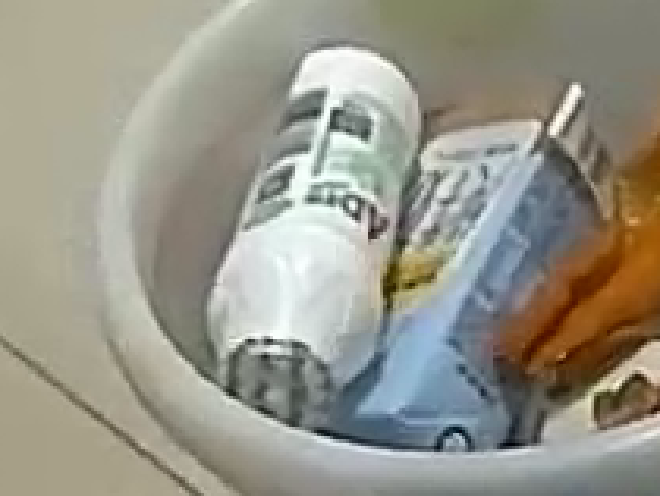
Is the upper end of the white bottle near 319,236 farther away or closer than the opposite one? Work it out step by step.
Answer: Ends: upper 377,56; lower 264,417
Axis, lower to upper (right, down, forward): (0.19, -0.63, 0.75)
Result: farther away
